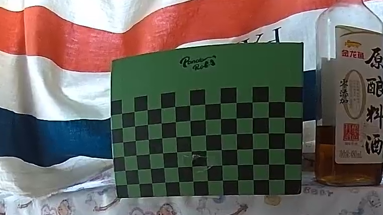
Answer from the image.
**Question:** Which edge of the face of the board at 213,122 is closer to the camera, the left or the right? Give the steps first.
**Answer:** Normal (right, down, forward): (-0.27, -0.04, -0.96)
Result: Right.

